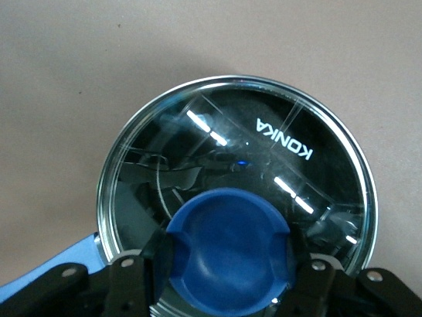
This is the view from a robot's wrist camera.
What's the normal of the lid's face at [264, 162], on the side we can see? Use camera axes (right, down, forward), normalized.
x=-0.26, y=0.23, z=-0.94
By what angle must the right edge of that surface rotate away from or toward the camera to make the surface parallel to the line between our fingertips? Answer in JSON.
{"turn": "away", "degrees": 8}
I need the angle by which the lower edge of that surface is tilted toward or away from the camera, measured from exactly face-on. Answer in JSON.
{"direction": "away", "degrees": 14}
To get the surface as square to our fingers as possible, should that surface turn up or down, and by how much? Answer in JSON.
{"turn": "up", "degrees": 4}
